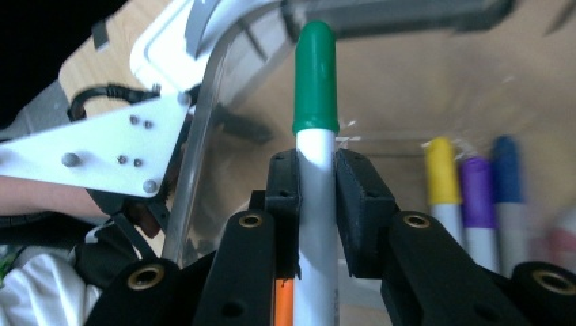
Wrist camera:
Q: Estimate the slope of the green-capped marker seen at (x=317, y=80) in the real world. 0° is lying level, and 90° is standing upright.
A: 6°
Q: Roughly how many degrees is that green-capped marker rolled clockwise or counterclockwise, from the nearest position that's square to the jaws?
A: 4° CW
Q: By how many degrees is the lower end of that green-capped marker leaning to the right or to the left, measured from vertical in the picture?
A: 3° left
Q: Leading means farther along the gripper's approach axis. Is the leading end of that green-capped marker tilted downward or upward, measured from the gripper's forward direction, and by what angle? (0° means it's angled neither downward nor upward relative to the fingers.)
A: 62° up
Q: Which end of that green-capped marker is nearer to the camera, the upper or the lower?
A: lower
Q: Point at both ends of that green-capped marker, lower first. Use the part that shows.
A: (x=314, y=134) and (x=320, y=20)
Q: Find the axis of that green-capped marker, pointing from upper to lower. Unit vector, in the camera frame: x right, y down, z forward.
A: x=-0.07, y=0.98, z=-0.18
